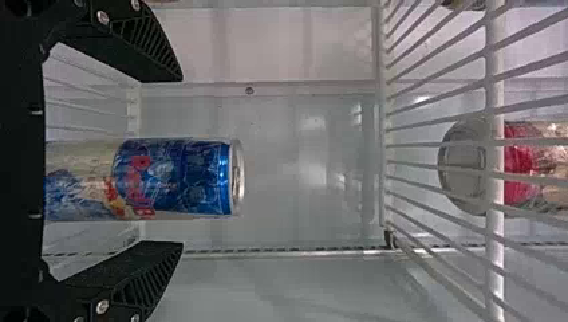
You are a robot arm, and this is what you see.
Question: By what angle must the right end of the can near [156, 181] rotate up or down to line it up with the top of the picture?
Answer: turn it 2° up

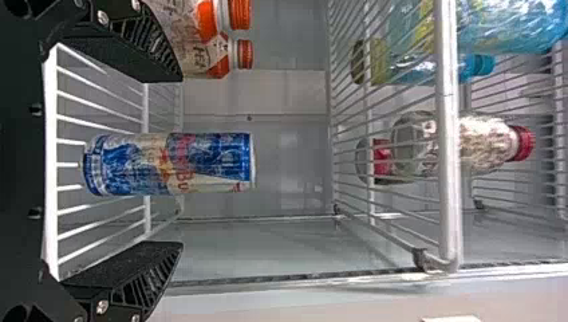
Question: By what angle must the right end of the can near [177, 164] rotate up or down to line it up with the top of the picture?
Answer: turn it 3° down

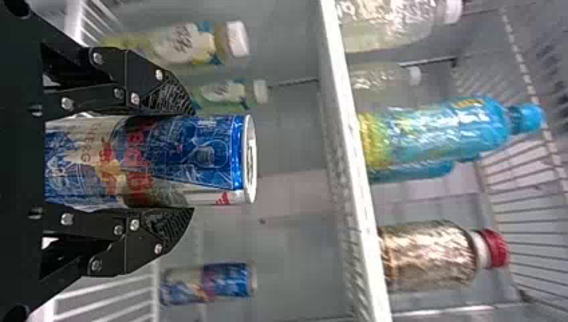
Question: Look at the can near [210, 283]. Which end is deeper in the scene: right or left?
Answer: the left end

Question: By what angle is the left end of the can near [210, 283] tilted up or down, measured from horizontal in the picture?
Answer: 8° down

